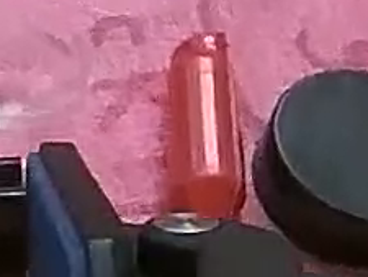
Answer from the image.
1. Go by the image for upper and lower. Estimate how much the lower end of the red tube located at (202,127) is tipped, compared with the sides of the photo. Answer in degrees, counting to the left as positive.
-4
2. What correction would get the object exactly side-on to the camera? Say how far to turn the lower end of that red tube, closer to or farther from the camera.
Turn it 42 degrees farther from the camera.
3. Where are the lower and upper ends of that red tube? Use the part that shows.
(208,221) and (195,34)
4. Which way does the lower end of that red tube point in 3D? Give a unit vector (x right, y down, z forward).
(0.05, 0.75, -0.66)
